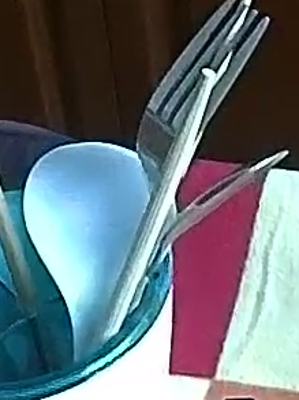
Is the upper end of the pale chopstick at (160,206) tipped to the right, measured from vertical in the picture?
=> Yes.
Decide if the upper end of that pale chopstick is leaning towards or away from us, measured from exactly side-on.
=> Towards us.
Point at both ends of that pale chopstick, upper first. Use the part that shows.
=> (215,68) and (103,344)
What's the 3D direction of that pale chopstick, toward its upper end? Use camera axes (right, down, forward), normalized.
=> (0.31, -0.79, -0.54)
